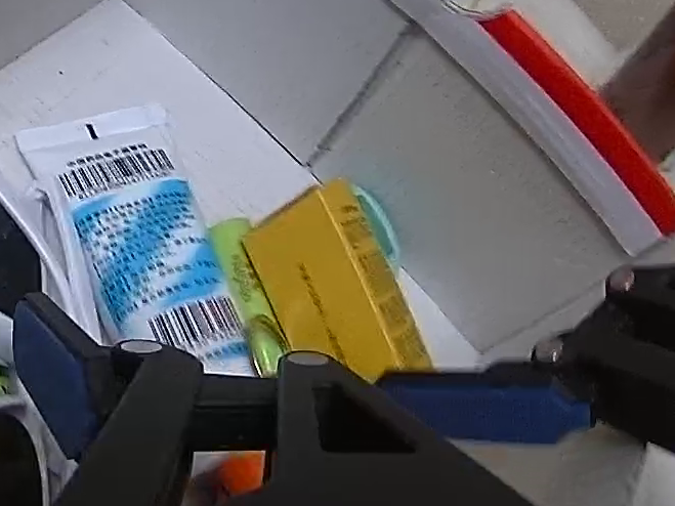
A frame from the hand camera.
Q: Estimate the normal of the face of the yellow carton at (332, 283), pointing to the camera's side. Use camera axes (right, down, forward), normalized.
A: [-0.28, 0.07, -0.96]
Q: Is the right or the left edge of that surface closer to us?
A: The right edge.
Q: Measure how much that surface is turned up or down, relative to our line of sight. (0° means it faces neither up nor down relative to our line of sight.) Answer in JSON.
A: {"direction": "down", "degrees": 6}
